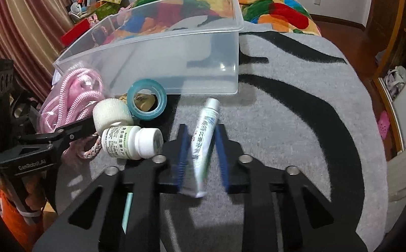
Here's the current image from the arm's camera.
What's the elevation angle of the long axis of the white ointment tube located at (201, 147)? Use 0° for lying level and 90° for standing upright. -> 5 degrees
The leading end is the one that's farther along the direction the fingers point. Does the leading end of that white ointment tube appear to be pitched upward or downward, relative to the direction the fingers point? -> Up
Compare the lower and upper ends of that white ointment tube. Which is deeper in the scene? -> Upper
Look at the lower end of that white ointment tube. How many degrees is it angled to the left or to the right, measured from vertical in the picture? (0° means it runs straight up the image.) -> Left by 13 degrees
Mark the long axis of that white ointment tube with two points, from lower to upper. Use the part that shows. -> (189, 196) and (212, 97)
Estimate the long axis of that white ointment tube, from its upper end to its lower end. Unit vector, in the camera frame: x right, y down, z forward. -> (-0.20, 0.90, -0.39)
